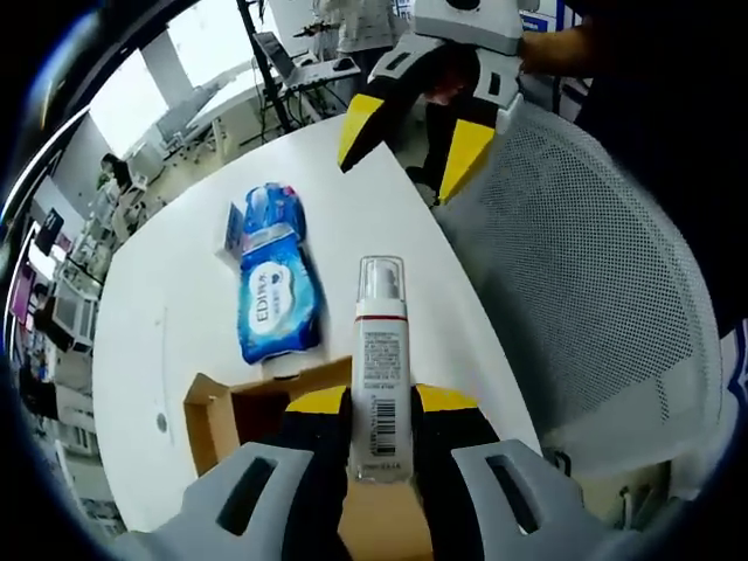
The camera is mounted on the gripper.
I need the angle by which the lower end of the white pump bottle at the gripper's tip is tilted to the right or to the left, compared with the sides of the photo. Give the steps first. Ends: lower (383, 483); upper (380, 256)
Result: 1° to the right
